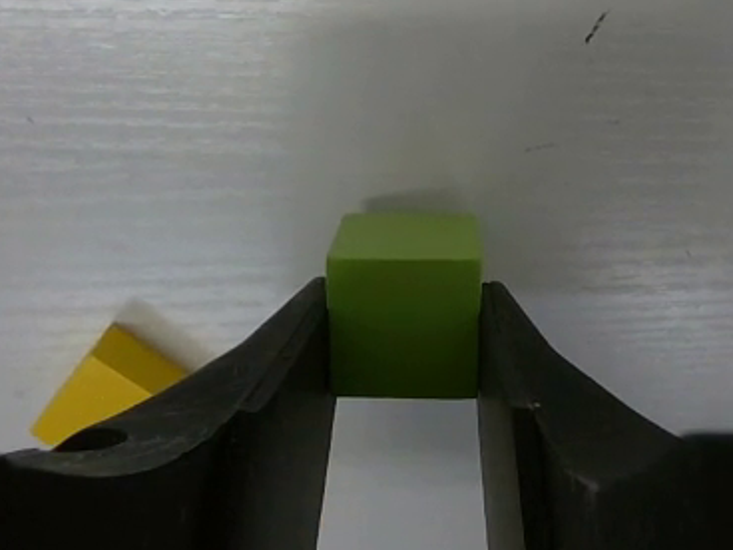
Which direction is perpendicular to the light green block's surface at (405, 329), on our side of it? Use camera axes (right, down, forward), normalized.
(-0.13, 0.37, -0.92)
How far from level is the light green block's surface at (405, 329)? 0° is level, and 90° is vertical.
5 degrees.
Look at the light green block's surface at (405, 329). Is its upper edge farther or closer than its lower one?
Closer.
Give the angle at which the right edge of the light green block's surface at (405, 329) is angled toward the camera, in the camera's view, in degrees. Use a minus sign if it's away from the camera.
5
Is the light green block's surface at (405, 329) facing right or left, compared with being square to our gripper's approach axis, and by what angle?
Left by 2 degrees.
